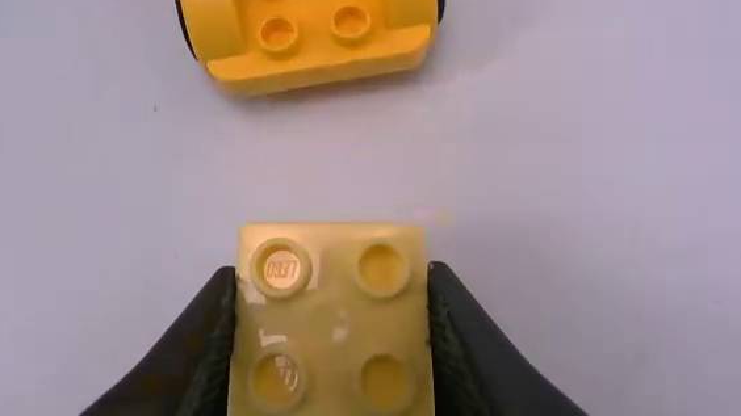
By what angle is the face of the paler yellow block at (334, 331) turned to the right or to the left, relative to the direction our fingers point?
1° to the right.
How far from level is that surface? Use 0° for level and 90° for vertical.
12°.
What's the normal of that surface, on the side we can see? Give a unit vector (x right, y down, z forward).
(0.07, -0.01, -1.00)
